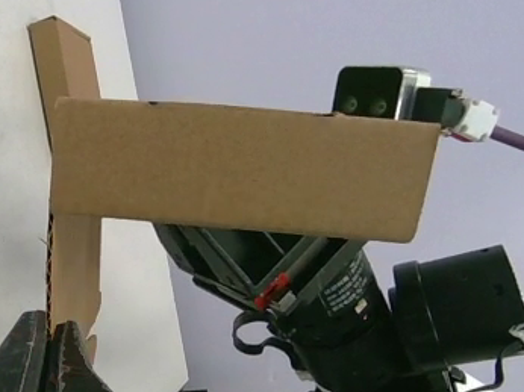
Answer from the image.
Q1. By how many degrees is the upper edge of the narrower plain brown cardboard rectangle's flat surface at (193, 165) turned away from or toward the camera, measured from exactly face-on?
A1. 1° toward the camera.

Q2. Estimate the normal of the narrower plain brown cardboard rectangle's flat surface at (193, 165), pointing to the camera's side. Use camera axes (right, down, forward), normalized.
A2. x=0.18, y=0.07, z=-0.98

